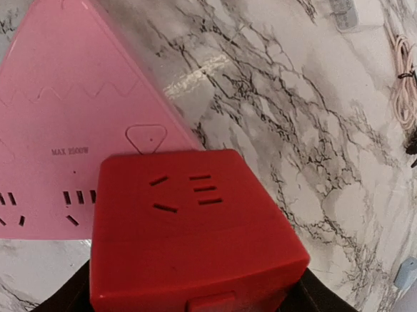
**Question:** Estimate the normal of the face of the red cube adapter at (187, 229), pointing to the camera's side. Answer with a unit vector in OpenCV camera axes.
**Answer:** (0.09, -0.81, -0.58)

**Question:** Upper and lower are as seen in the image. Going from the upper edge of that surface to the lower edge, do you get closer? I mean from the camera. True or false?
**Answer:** true

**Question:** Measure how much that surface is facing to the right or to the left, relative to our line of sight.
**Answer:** 3° to the right

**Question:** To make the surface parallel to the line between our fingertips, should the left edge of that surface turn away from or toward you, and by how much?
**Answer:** turn it 3° away from me

